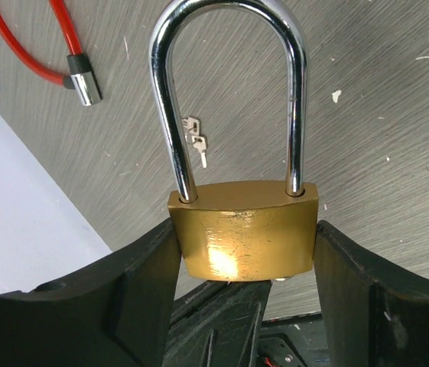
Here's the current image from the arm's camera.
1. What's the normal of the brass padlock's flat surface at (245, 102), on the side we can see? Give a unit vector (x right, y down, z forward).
(-0.62, 0.47, -0.63)
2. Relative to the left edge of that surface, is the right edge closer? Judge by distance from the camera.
yes
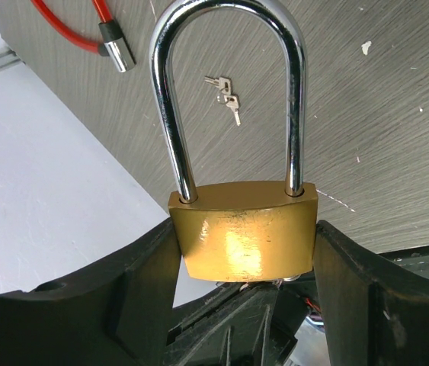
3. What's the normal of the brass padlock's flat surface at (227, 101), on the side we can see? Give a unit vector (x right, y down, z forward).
(-0.65, 0.60, -0.47)
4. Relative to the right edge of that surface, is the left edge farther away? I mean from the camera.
yes
